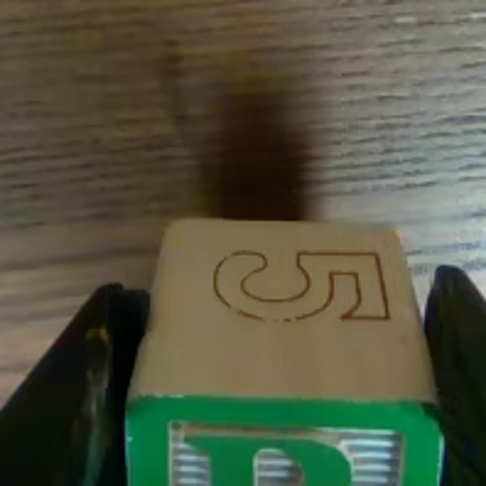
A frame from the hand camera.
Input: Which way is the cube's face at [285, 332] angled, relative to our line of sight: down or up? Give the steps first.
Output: Normal (right, down, forward): (-0.02, -0.77, -0.64)
Result: up
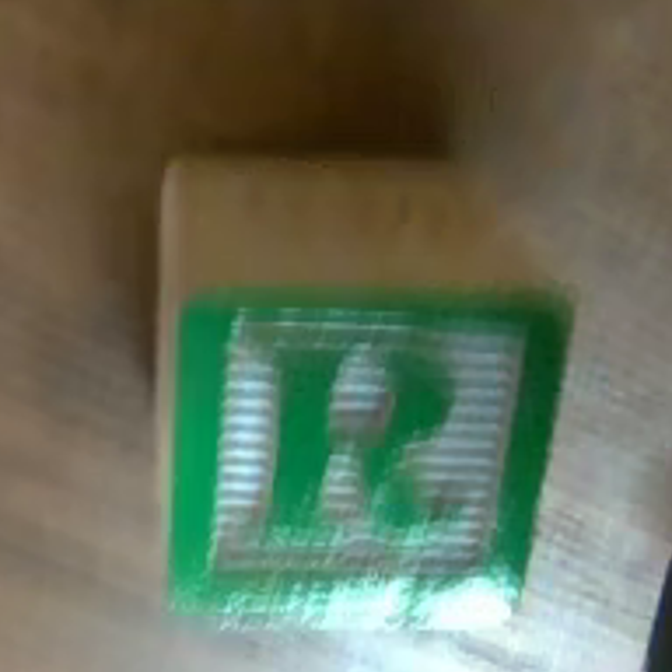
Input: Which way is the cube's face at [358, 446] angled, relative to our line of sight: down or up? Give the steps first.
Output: Normal (right, down, forward): (0.16, 0.44, -0.88)
Result: down
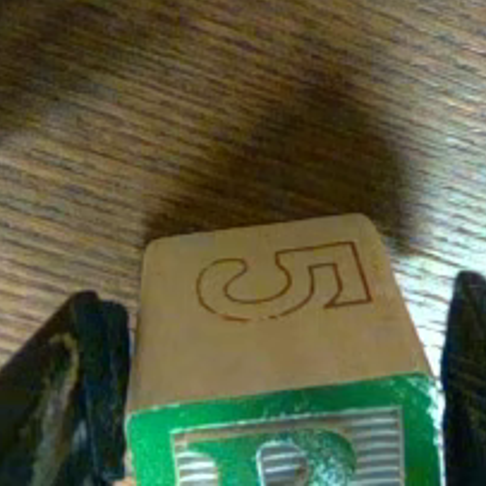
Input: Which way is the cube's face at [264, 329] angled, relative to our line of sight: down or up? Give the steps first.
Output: Normal (right, down, forward): (-0.10, -0.81, -0.57)
Result: up
